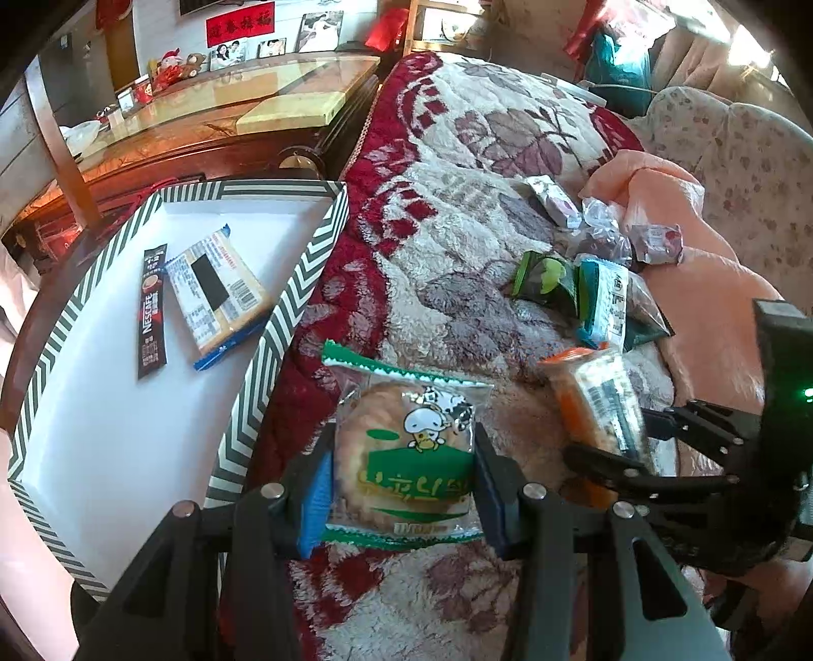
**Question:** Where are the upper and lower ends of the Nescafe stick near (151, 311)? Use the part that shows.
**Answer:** (156, 244) and (153, 377)

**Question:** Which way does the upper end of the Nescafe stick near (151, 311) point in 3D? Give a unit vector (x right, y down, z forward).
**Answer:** [-0.46, -0.77, 0.43]

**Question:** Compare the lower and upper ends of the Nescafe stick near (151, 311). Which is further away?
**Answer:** The upper end.

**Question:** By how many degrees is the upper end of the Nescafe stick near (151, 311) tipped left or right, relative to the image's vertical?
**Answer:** Right by 1 deg.

